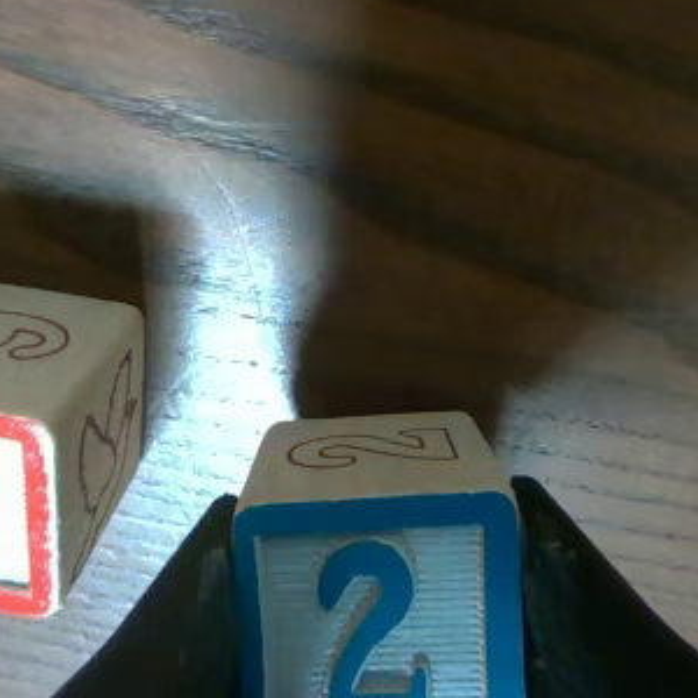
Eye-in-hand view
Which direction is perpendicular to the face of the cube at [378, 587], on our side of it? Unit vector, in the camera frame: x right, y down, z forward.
[0.01, 0.18, -0.98]
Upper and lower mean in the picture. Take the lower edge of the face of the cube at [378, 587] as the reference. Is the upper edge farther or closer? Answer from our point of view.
Closer
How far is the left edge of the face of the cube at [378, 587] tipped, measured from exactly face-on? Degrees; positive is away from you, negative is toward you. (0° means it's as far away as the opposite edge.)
-3
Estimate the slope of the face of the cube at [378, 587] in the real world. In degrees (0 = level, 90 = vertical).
18 degrees
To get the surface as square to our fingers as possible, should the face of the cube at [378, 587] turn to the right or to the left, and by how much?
Turn it 2 degrees to the left
